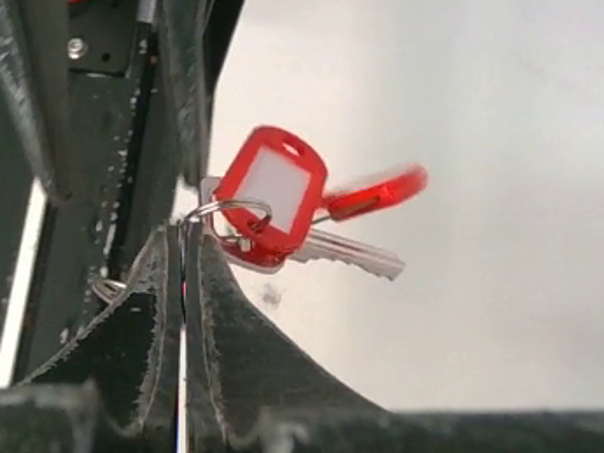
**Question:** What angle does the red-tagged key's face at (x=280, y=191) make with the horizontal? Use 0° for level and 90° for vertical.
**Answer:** 42°

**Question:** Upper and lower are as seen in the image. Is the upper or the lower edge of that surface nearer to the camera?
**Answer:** the lower edge

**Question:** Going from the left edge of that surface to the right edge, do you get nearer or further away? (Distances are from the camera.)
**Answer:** further away

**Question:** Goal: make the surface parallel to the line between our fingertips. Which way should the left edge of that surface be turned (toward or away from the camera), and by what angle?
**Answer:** turn it 9° away from the camera

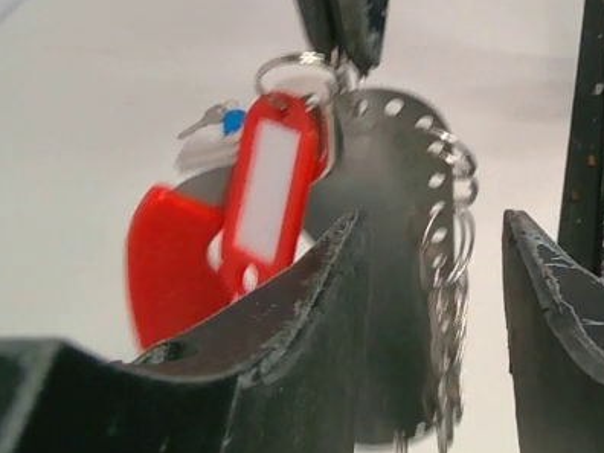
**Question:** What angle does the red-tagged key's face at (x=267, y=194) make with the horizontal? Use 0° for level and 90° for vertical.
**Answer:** 47°

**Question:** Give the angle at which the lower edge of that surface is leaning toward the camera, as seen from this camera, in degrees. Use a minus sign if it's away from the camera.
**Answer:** -8

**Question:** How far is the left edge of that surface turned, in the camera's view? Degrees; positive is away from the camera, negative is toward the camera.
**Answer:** 36

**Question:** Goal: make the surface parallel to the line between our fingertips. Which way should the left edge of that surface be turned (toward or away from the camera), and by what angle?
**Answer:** turn it 21° toward the camera

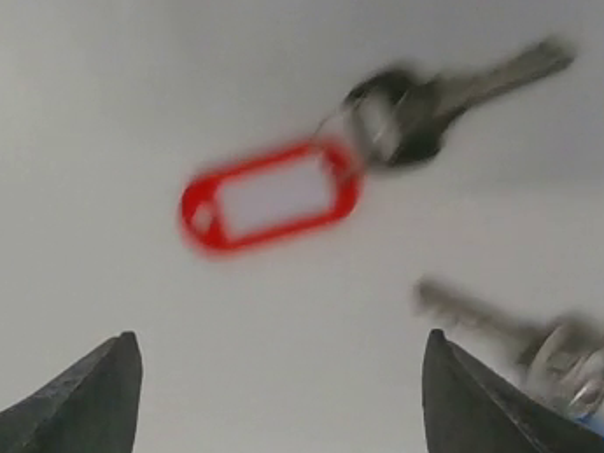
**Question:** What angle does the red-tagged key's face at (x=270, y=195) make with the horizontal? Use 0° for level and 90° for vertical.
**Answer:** 1°

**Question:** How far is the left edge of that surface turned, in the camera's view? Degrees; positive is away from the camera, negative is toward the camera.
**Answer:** 14

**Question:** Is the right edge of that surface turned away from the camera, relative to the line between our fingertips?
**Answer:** no

